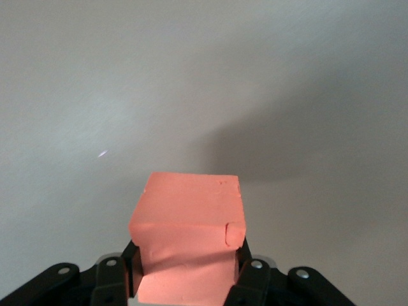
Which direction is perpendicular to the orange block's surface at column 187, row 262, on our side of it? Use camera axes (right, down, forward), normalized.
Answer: (-0.04, 0.35, -0.94)
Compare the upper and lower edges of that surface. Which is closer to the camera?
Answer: the upper edge
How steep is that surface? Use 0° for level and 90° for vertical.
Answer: 6 deg
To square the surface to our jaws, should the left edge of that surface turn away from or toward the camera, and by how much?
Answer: turn it toward the camera by 2 deg
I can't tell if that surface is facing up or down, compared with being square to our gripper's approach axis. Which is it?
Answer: down
